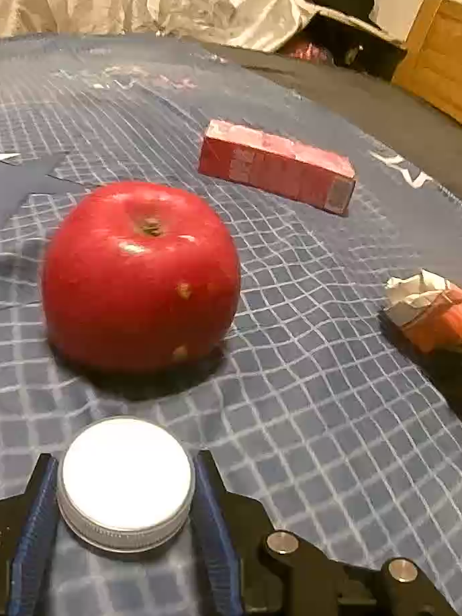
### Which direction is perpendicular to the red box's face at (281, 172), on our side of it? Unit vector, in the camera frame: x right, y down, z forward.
(0.01, 0.52, -0.85)

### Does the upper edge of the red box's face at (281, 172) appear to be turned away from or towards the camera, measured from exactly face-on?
towards

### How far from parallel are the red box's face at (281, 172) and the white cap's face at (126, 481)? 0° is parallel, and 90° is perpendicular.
77 degrees

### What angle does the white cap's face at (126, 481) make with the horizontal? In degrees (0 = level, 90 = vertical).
5 degrees

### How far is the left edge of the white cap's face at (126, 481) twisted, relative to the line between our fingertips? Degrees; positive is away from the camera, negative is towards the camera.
0

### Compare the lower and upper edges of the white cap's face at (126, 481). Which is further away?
upper

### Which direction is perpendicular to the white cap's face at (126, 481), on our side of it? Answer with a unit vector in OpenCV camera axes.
(0.20, -0.69, -0.69)

